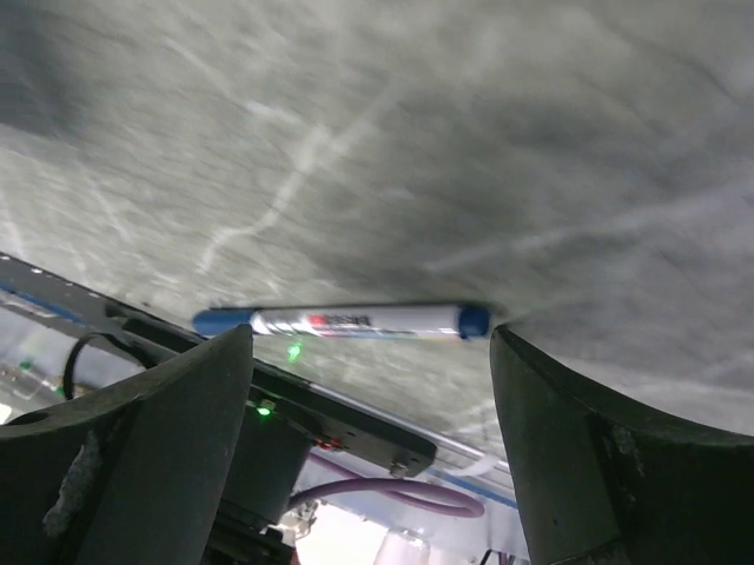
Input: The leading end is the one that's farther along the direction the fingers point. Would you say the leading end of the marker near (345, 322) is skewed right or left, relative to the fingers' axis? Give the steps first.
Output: Ends: left (192, 319); right (490, 324)
Axis, right to left (right, down, forward): x=-0.79, y=0.04, z=0.61
Fingers: x=0.02, y=-0.77, z=0.64
Result: Left
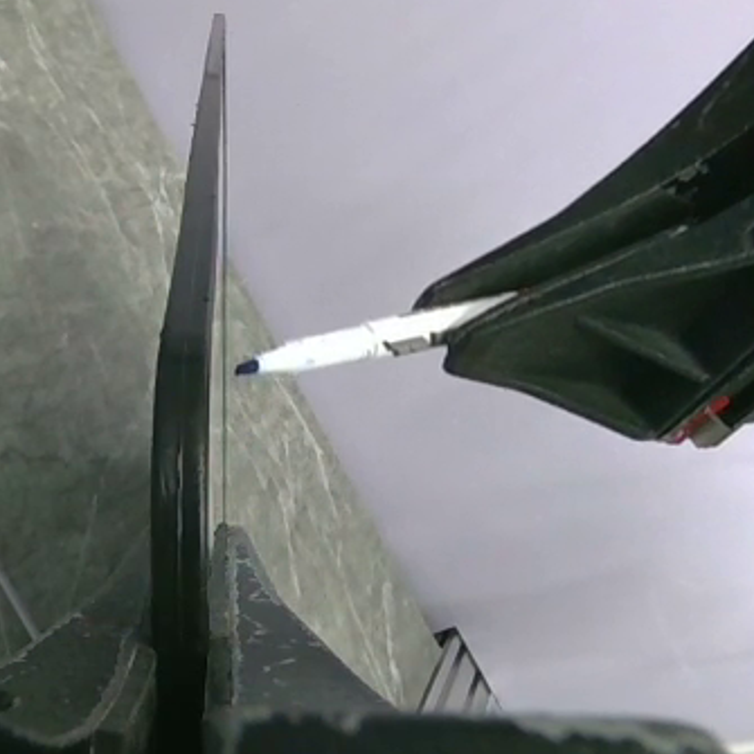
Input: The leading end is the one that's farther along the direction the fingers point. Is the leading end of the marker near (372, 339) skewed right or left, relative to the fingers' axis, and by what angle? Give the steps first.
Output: Ends: right (516, 303); left (235, 373)
Axis, left to right (right, down, forward): x=0.87, y=-0.23, z=0.43
Fingers: x=-0.09, y=-0.73, z=0.68
Result: 67° right
